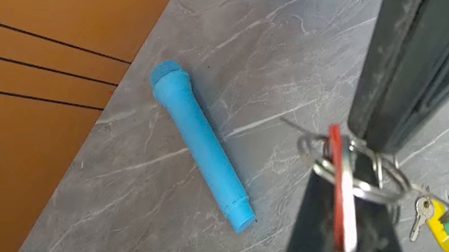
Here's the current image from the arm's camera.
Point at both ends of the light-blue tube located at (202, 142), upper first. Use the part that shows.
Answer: (159, 64) and (248, 226)
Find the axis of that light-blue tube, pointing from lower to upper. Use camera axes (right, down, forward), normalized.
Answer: [-0.52, -0.75, 0.42]
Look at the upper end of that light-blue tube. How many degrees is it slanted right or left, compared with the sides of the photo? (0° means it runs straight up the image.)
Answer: 29 degrees left
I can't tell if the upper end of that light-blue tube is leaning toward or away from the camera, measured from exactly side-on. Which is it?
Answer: Away from the camera
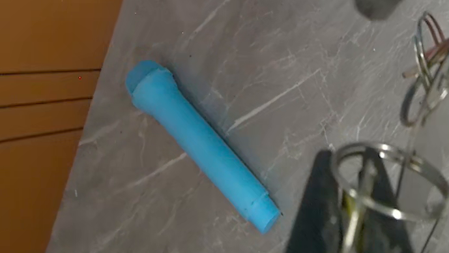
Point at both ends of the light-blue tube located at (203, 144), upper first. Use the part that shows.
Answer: (135, 67) and (273, 224)
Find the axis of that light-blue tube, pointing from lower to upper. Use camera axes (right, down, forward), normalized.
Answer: [-0.67, -0.64, 0.38]
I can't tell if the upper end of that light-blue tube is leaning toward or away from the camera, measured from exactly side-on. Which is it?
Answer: Away from the camera
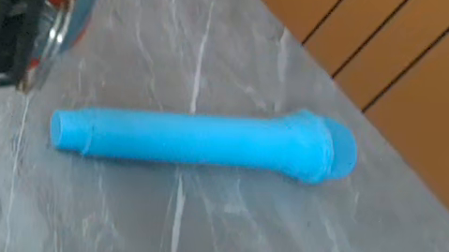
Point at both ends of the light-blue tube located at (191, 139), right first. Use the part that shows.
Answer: (355, 150) and (50, 131)
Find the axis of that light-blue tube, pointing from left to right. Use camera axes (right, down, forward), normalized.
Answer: [0.83, 0.01, 0.55]
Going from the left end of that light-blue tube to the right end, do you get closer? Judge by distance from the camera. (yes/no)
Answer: No
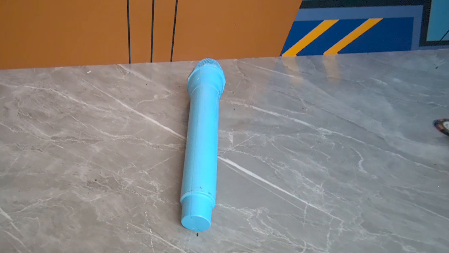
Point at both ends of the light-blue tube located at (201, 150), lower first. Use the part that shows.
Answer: (195, 230) and (208, 58)
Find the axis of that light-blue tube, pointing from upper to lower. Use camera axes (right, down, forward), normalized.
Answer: [0.03, 0.63, -0.78]
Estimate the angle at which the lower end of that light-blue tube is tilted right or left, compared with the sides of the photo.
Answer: 4 degrees left
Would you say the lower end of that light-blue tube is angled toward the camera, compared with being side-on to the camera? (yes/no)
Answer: Yes
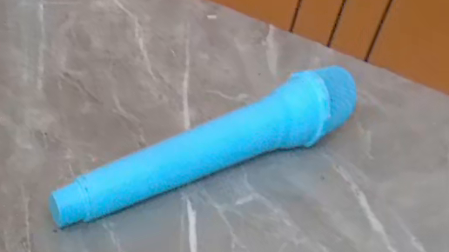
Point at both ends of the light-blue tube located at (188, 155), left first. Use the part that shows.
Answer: (52, 212) and (355, 86)
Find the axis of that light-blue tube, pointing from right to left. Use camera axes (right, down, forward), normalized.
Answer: [-0.82, 0.26, -0.50]
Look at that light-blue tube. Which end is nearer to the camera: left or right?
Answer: The left end
